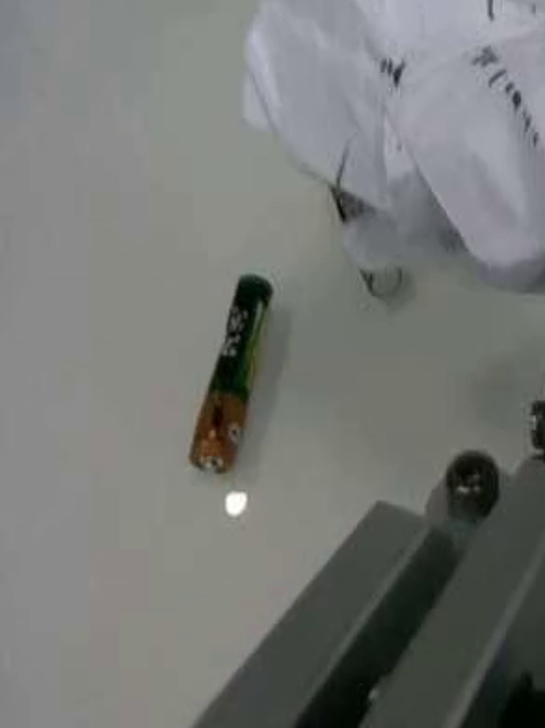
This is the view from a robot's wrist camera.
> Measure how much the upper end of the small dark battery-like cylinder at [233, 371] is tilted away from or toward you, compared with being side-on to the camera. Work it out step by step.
Ends: upper [256, 276]; lower [210, 471]
Axis, lower to upper (right, down, forward): x=0.20, y=-0.87, z=0.44
Result: Away by 26°
